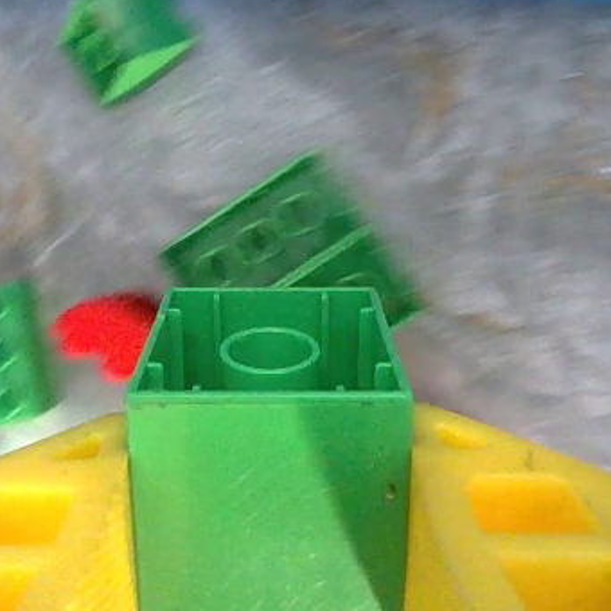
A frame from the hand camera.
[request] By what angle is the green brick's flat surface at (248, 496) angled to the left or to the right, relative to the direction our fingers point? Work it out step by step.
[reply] Normal (right, down, forward): [0.06, 0.30, -0.95]
Fingers: [-0.06, -0.58, 0.81]
Result: 0°.
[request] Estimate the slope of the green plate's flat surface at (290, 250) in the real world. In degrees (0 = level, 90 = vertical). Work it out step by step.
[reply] Normal (right, down, forward): [-0.10, 0.07, -0.99]
Up: [-0.08, 0.11, -0.99]
Result: 3°.
